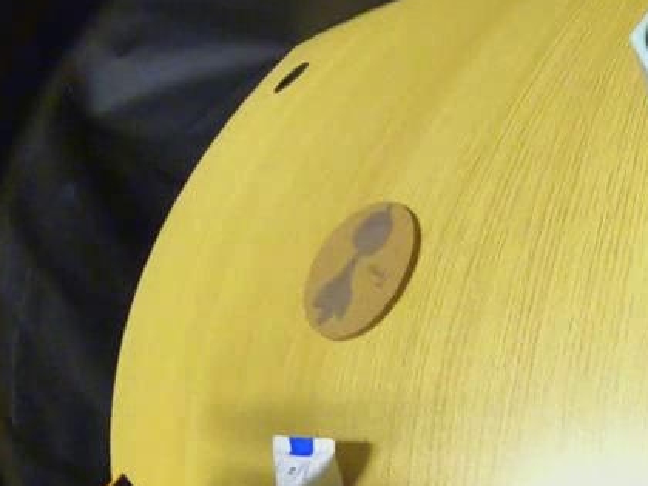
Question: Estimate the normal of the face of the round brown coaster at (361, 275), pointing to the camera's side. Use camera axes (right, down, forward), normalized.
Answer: x=-0.72, y=-0.46, z=-0.53

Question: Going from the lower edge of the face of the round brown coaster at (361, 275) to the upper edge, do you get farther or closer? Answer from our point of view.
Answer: Farther.

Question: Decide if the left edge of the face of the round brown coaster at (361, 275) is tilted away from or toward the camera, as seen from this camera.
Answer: Away from the camera.

